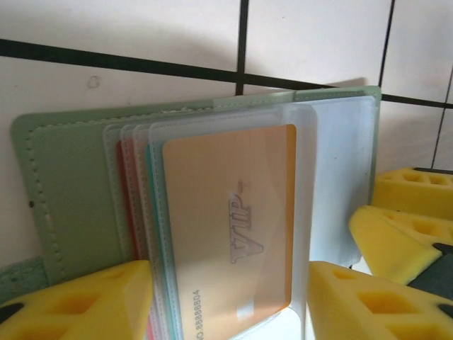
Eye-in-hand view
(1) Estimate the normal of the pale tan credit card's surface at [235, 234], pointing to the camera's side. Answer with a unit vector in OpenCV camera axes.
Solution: [0.51, 0.22, -0.83]
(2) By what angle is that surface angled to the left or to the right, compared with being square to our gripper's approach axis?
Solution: right by 31 degrees
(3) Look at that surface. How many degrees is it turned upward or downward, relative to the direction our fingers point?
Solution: up by 11 degrees
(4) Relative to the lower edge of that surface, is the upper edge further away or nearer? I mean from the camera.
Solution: nearer
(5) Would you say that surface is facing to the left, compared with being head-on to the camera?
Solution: no
